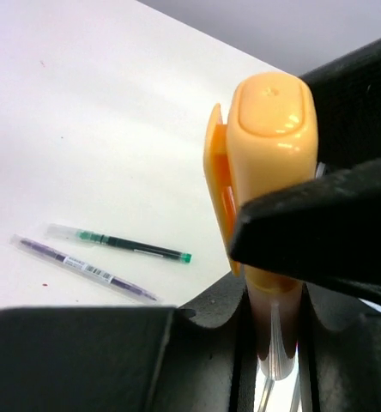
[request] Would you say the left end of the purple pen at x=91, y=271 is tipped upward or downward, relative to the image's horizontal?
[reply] Up
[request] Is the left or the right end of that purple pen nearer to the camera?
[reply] Right
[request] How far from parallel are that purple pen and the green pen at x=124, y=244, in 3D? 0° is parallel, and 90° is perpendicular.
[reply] 12 deg
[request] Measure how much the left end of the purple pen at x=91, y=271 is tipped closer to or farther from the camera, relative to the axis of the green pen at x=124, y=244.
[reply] Farther by 2 deg
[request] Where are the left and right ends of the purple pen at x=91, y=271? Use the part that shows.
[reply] x=13, y=238 and x=157, y=300
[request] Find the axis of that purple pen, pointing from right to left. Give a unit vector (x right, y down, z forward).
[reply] x=-0.90, y=-0.42, z=0.16
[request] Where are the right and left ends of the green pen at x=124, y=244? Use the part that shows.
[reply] x=190, y=258 and x=48, y=227
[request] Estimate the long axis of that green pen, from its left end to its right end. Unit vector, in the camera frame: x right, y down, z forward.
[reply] x=0.97, y=0.24, z=-0.06
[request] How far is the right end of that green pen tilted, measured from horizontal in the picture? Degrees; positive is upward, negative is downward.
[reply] -12
